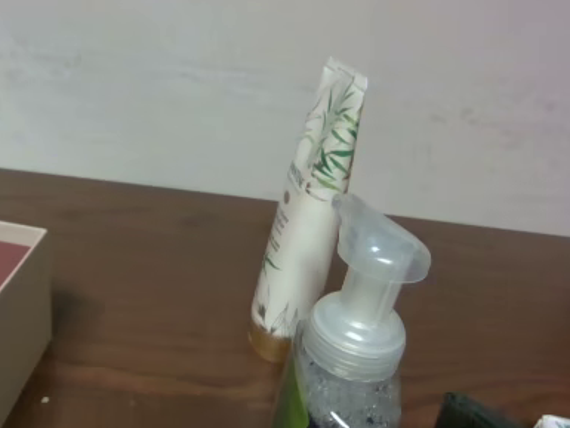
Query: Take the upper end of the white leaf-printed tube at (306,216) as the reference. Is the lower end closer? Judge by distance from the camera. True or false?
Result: false
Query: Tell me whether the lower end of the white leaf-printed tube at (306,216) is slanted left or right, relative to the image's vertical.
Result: left
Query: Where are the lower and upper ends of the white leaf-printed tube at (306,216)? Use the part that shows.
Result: (266,359) and (348,62)
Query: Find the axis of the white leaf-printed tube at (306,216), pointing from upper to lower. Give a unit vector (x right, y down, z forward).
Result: x=-0.22, y=0.91, z=0.35
